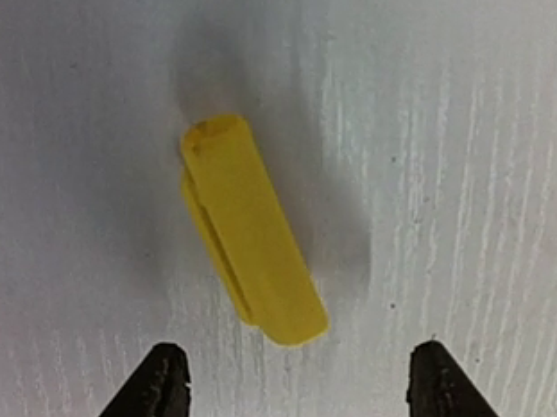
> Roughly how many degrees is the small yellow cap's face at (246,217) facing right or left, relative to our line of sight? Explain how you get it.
Normal (right, down, forward): [0.18, 0.41, -0.89]
Result: 8 deg right.
